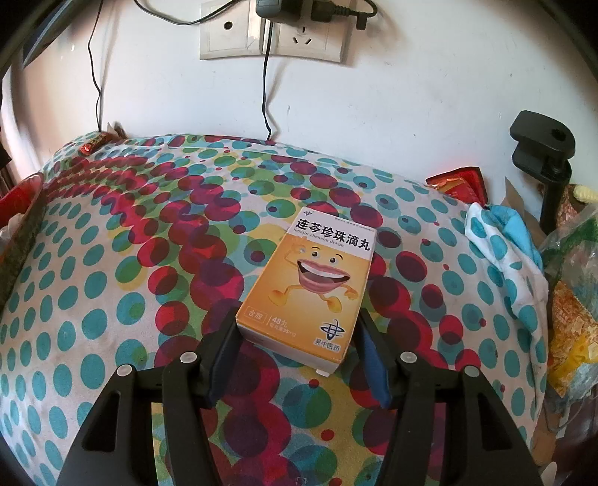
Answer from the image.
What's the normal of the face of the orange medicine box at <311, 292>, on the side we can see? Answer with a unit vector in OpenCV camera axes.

x=0.04, y=-0.65, z=-0.76

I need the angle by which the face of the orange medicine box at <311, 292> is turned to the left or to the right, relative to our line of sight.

5° to the right.

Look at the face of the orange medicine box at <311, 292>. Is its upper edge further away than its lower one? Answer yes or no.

Yes.

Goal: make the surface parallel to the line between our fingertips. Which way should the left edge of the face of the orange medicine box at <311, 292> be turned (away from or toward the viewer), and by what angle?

Turn it 2° away from the viewer.

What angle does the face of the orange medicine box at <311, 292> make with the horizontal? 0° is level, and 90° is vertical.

3°.

